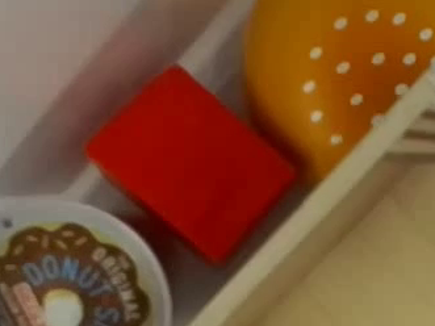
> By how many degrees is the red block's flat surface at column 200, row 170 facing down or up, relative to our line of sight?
13 degrees up.
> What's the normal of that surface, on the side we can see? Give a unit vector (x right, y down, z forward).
[0.05, -0.24, -0.97]
